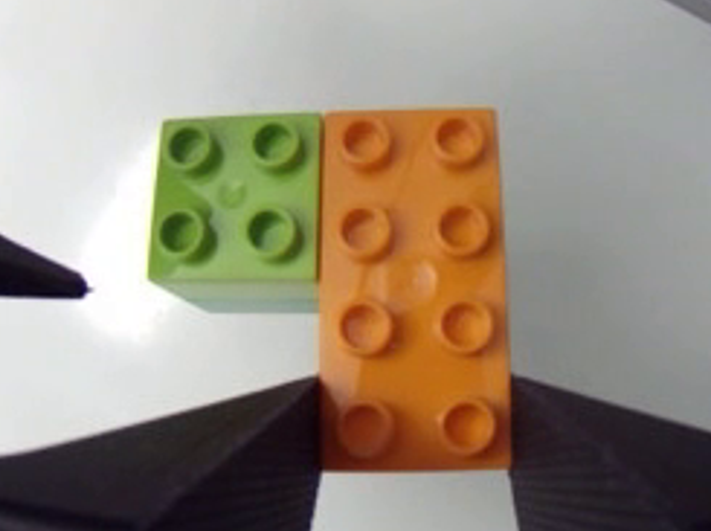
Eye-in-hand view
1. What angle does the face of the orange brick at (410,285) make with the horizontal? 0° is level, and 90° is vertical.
7°.
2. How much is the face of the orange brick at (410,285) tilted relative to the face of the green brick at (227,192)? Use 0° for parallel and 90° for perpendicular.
1°.
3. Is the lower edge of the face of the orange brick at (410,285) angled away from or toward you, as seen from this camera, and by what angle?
Toward me by 11°.
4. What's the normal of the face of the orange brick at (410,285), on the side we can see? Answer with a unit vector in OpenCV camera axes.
[-0.12, -0.22, -0.97]
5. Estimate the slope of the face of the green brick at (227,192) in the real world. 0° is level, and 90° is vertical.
9°.
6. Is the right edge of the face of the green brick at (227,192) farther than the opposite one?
Nope.
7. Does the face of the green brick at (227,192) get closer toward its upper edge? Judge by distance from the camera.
Nope.
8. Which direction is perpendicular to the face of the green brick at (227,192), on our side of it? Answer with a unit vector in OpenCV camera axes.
[-0.10, -0.22, -0.97]
